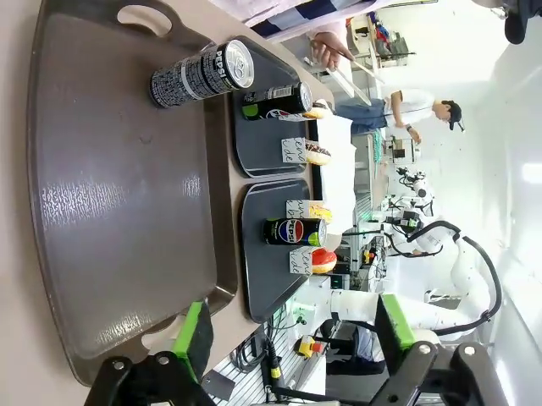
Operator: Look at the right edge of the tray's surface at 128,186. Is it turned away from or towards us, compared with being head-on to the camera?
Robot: Away
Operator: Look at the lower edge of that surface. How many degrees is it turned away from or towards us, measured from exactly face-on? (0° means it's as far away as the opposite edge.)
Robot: 4 degrees towards
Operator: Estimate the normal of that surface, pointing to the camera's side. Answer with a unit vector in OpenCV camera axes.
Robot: (0.89, -0.02, -0.45)
